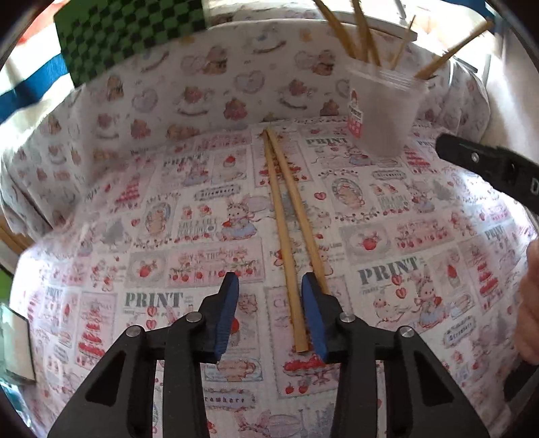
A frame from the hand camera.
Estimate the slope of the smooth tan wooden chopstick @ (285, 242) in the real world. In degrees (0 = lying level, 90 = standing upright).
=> 0 degrees
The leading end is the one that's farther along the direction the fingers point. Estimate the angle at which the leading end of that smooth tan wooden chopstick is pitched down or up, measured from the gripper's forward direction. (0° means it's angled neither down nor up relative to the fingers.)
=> up by 39 degrees
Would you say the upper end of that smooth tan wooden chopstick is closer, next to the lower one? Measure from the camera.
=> no
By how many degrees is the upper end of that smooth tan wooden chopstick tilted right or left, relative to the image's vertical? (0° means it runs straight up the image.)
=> left by 10 degrees
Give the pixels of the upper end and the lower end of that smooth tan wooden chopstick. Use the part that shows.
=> (265, 133) and (302, 352)
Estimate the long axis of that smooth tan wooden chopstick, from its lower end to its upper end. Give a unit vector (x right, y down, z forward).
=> [-0.11, -0.79, 0.61]
